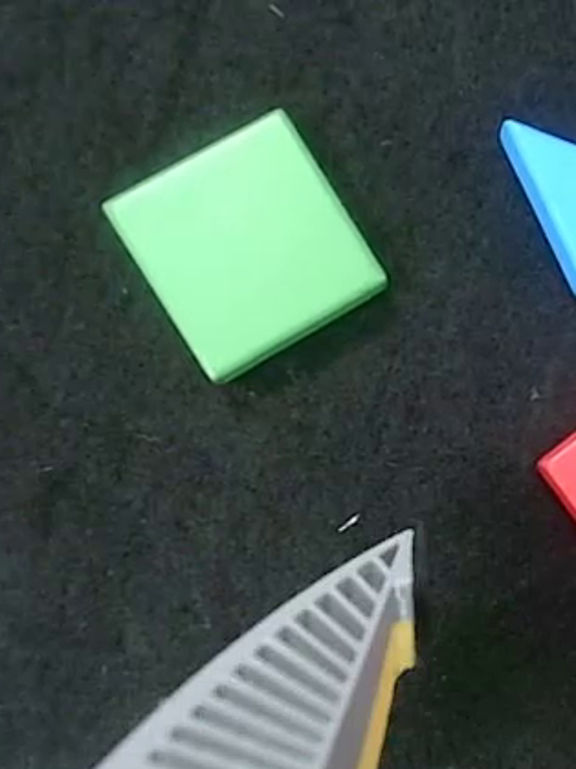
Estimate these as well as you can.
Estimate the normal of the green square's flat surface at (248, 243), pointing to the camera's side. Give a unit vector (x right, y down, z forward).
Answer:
(-0.09, -0.11, -0.99)
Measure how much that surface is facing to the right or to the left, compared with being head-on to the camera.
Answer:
7° left.
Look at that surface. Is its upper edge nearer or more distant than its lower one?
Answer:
More distant.
